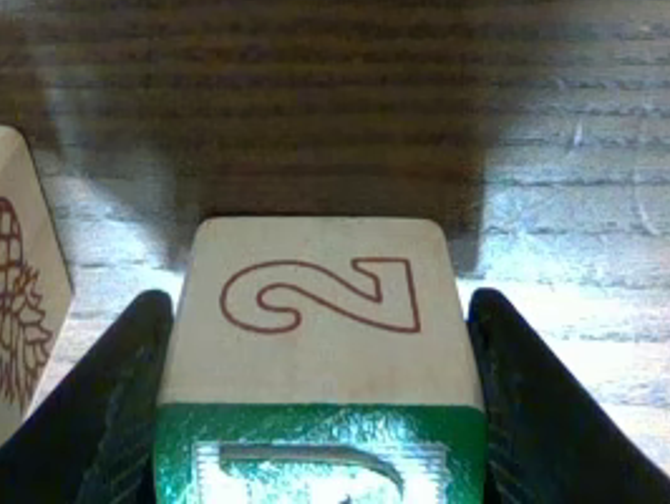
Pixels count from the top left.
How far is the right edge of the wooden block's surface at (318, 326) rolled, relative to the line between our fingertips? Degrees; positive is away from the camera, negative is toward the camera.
-1
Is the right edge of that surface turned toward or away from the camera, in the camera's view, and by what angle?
0°
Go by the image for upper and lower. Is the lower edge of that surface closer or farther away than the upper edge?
Closer
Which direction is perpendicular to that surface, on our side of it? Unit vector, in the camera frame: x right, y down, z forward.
x=0.01, y=-0.80, z=-0.60
